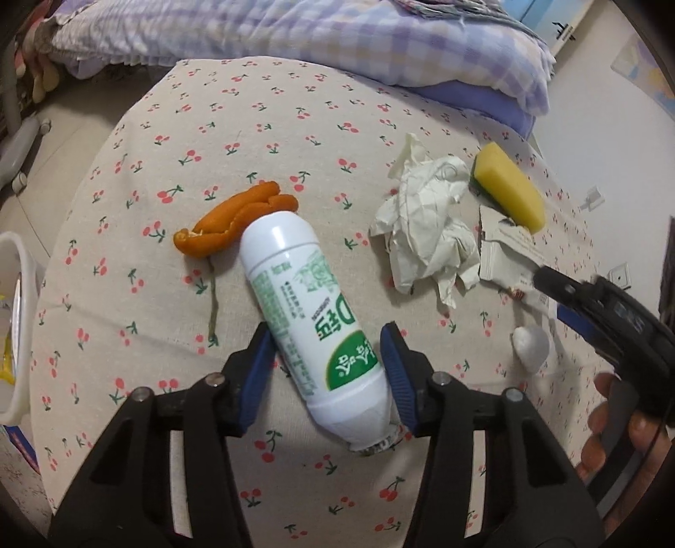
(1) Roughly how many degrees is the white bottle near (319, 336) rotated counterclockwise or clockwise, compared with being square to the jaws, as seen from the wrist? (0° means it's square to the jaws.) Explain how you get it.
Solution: Ends: upper (269, 213); lower (374, 454)
Axis, lower to upper (right, down, forward): [-0.40, -0.90, 0.17]
Fingers: [-0.05, -0.30, 0.95]
Result: 26 degrees counterclockwise
